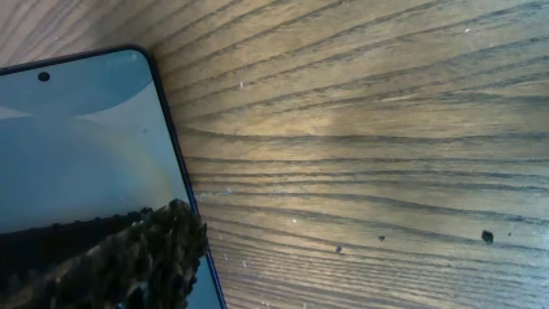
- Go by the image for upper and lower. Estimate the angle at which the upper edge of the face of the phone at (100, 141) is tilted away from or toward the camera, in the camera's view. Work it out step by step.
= Normal (right, down, forward): (0.32, 0.16, -0.93)
Result: 7 degrees toward.
